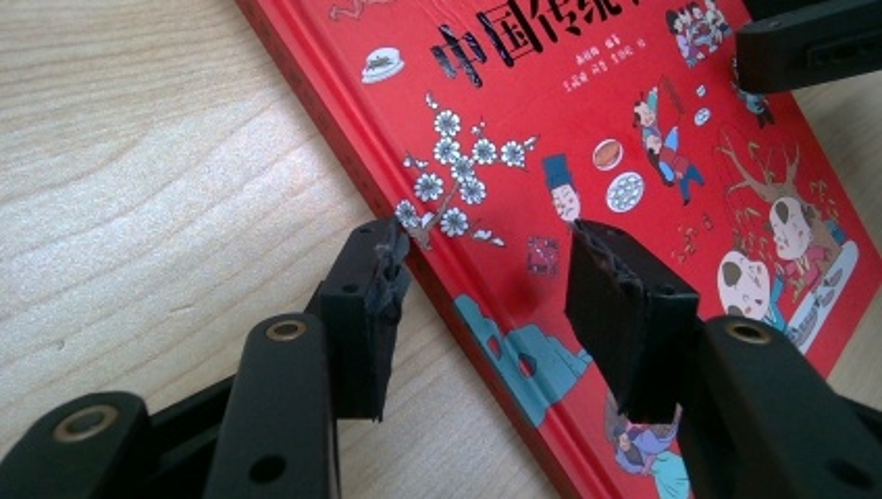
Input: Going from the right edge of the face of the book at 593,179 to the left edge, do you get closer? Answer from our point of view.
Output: yes
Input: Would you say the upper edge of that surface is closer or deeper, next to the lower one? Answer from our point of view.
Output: deeper
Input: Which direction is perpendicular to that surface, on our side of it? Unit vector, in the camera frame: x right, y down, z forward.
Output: (0.40, -0.13, -0.91)
